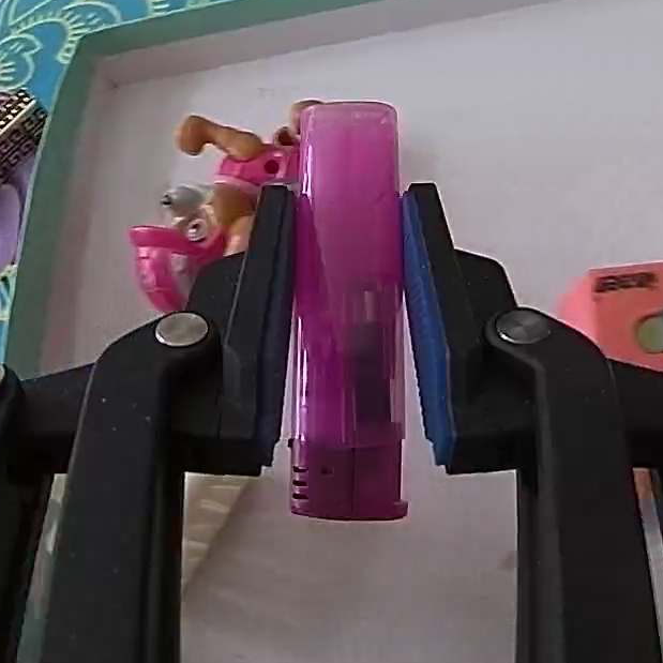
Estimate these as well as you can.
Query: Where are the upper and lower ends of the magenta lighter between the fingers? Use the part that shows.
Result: 339,102 and 350,520
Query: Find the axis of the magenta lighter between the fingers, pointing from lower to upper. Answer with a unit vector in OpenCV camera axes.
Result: (-0.02, -1.00, 0.07)
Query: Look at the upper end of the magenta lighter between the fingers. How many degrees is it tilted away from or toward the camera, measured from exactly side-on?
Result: 6° away from the camera
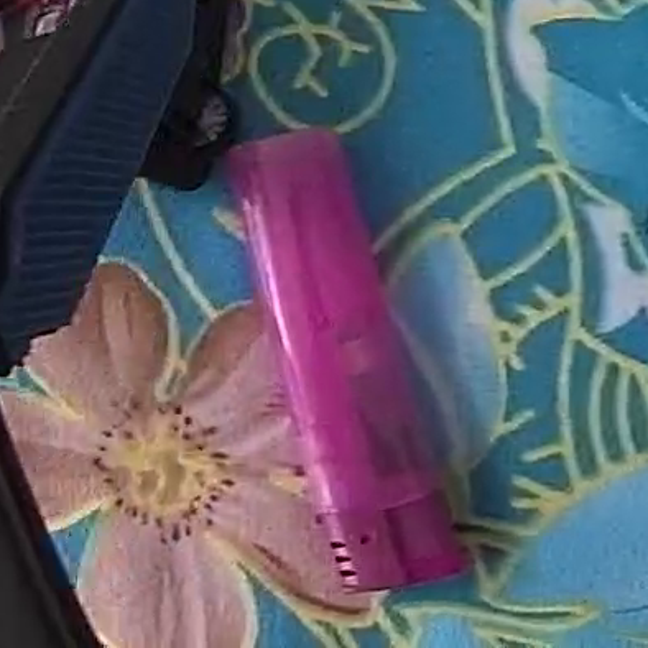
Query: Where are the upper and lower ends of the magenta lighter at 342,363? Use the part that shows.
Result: 279,132 and 416,586
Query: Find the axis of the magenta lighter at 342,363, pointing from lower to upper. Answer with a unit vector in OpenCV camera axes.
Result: (-0.24, -0.96, 0.13)
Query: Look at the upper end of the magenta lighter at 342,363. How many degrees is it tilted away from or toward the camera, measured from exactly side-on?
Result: 5° away from the camera
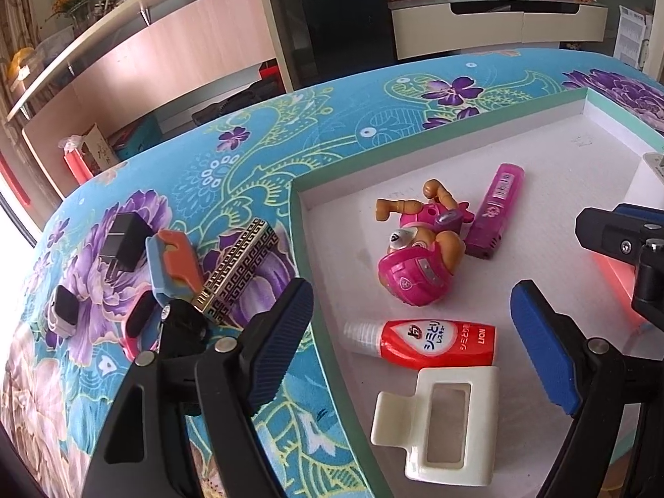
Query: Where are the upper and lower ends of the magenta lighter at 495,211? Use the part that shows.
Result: 514,164 and 475,258
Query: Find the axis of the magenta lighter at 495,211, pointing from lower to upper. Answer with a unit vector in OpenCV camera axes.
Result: (0.58, -0.75, 0.33)
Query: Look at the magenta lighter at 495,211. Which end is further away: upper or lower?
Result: the upper end
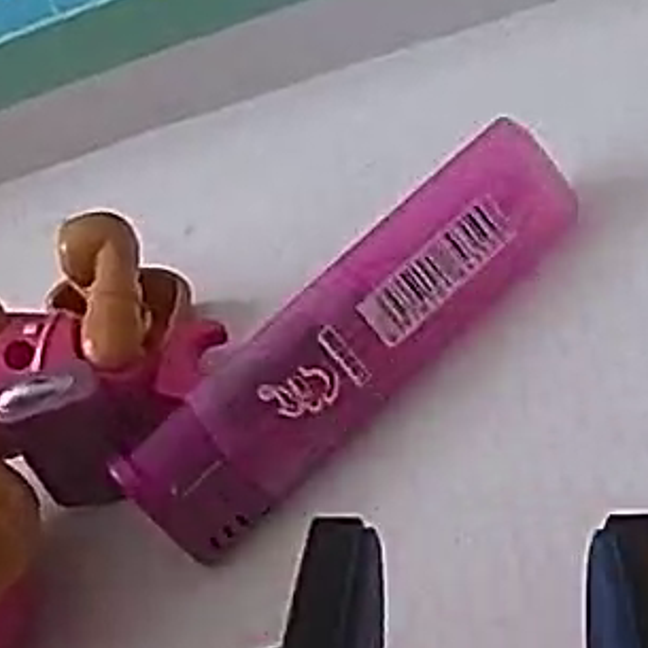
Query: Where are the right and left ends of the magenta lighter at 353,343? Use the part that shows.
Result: 557,162 and 149,523
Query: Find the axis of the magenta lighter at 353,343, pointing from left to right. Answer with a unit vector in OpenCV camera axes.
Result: (0.74, -0.65, 0.16)
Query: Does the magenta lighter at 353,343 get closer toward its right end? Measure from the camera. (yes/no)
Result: no
